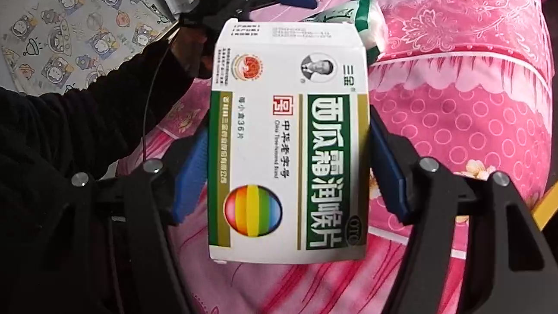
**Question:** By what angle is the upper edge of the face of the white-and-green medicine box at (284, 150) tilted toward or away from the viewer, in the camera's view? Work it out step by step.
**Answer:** Normal (right, down, forward): [-0.01, 0.05, -1.00]
Result: Toward the viewer by 2 degrees.

